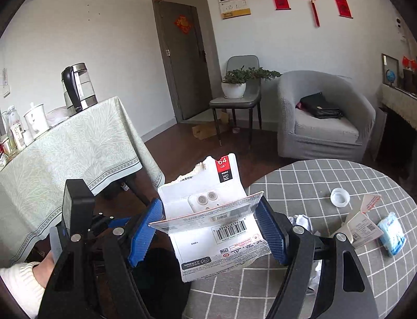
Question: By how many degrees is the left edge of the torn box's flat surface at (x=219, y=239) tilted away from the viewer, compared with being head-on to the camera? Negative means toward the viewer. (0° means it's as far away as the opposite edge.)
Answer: -7

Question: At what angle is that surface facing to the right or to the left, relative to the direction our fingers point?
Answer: 4 deg right

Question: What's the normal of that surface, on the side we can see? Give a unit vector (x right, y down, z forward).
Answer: [0.05, -0.49, -0.87]

